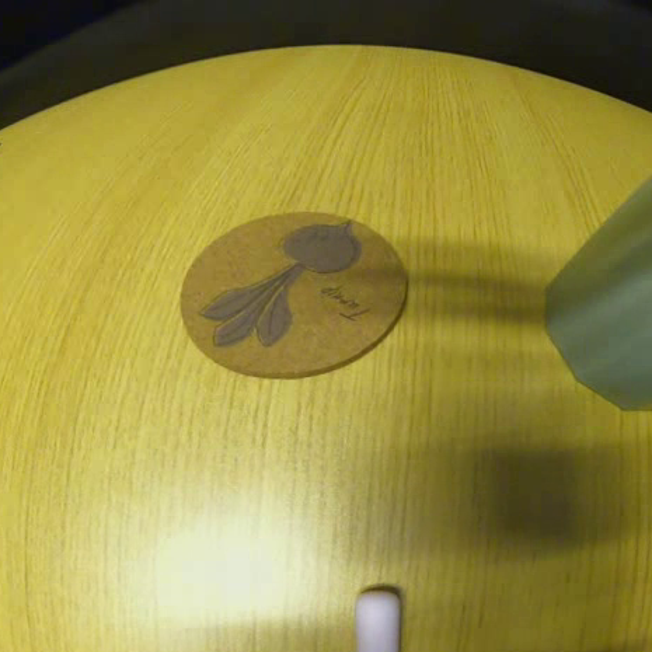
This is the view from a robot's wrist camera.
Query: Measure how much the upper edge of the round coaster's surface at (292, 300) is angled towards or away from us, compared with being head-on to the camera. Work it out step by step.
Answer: Normal (right, down, forward): x=0.00, y=-0.50, z=-0.87
Result: away from us by 34°
